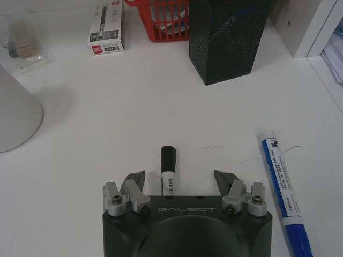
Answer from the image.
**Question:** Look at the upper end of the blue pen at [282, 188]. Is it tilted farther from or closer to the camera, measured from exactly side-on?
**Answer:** farther

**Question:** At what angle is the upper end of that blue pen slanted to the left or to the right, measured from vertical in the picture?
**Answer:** 16° left

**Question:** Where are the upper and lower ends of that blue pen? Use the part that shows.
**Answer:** [266, 131] and [302, 256]

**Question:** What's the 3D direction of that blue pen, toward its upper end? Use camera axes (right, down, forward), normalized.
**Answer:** x=-0.01, y=-0.84, z=0.54

